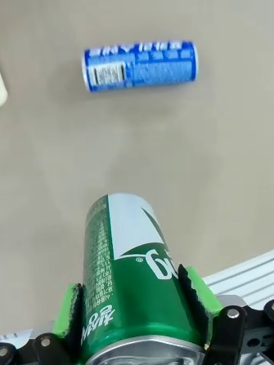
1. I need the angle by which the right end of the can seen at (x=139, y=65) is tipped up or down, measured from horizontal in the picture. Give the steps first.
Ends: right (x=197, y=62); left (x=82, y=71)
Result: 4° up.
